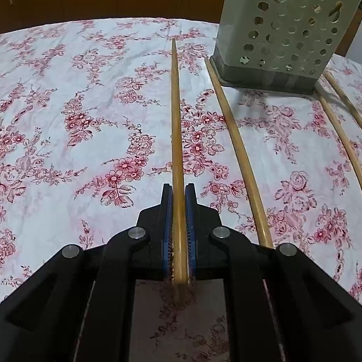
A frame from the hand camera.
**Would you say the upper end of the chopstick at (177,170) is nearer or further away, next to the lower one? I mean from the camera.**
Further away

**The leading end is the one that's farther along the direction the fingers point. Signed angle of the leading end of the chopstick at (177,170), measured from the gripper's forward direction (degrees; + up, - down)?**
31

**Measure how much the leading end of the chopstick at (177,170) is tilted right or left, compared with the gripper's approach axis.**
2° left

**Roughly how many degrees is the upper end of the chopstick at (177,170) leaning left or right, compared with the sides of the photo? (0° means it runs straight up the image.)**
2° left

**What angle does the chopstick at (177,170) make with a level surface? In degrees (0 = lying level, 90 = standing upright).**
6°

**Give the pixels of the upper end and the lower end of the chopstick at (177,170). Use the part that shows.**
(174,38) and (181,300)

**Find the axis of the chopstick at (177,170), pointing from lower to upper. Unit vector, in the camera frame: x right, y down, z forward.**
(-0.03, -0.84, 0.53)

